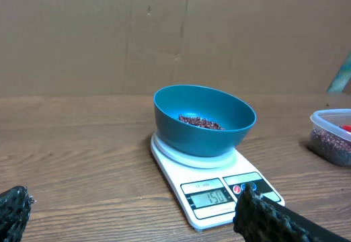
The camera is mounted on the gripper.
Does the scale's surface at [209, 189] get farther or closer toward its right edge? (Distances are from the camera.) Farther.
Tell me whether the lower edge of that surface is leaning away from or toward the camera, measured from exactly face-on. Toward the camera.
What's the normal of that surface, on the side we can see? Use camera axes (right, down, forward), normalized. x=0.22, y=-0.80, z=-0.55
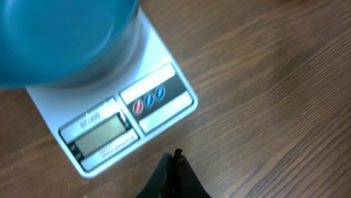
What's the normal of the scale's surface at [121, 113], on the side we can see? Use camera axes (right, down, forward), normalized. x=0.13, y=-0.03, z=-0.99
